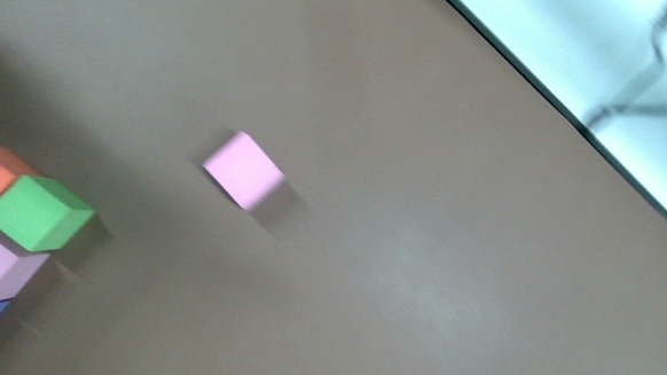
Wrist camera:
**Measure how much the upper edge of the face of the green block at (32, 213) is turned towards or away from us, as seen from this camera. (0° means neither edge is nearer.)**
away by 3°

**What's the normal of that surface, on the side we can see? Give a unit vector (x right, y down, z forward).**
[0.11, -0.11, -0.99]

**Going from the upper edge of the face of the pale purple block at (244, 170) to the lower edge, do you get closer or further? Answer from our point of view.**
closer

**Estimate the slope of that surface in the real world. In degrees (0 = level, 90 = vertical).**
0°

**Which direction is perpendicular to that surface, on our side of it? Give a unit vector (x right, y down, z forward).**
[0.08, -0.11, -0.99]

